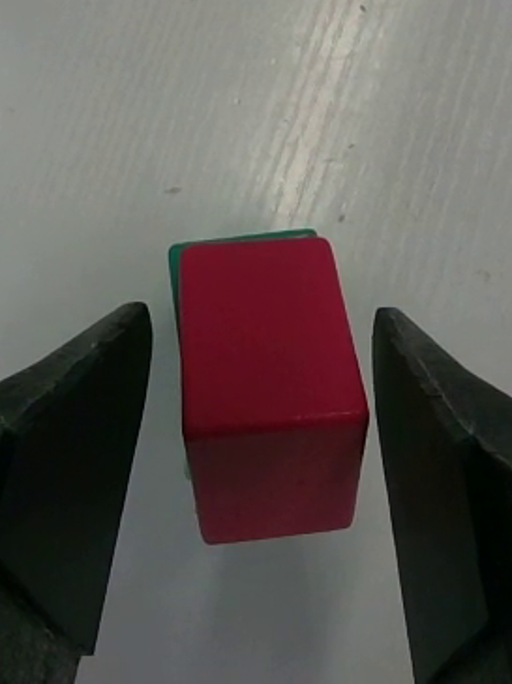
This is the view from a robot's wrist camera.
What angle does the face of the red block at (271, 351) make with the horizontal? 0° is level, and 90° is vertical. 39°
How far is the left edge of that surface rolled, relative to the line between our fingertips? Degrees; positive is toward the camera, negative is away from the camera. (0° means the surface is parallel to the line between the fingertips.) 2
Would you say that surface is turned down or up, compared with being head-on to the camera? Up
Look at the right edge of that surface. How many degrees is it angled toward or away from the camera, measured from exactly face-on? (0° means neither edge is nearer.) Away by 1°
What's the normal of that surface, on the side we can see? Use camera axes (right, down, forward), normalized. x=0.01, y=-0.53, z=-0.85
